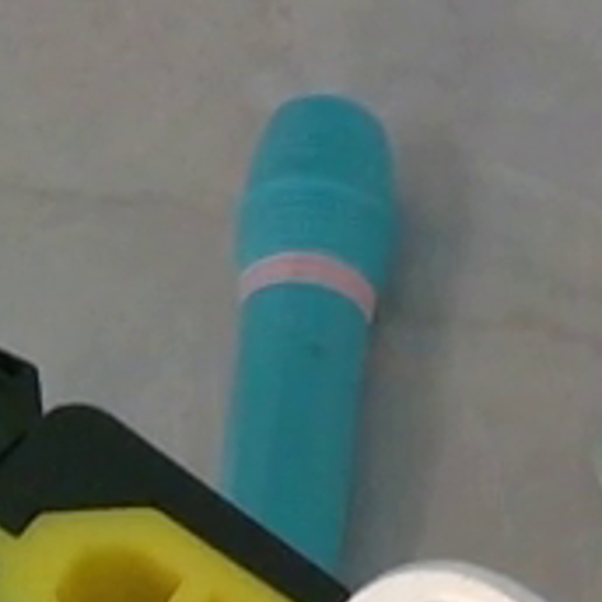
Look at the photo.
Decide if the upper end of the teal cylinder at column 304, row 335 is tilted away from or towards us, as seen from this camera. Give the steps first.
Ends: upper column 329, row 94; lower column 281, row 567
Axis, lower to upper (right, down, forward): [0.10, -0.85, 0.51]
Result: away from us
